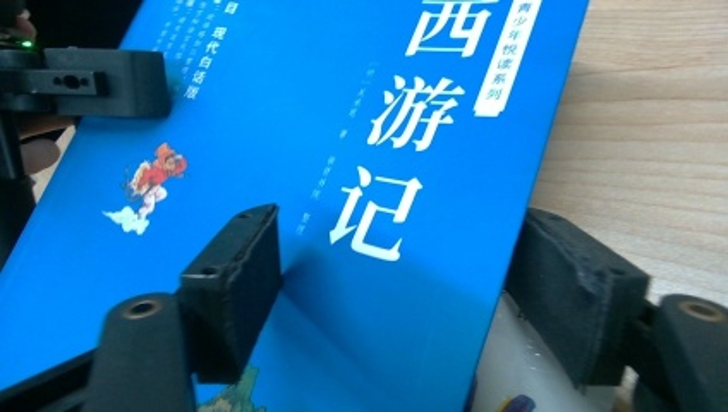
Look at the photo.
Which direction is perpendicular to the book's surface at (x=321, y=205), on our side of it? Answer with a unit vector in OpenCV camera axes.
x=-0.38, y=-0.37, z=-0.85
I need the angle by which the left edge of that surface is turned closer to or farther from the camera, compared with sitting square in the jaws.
Farther by 23°.
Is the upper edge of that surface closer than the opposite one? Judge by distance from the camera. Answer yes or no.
No.
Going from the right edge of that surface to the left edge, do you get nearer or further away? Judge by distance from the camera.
Further away.
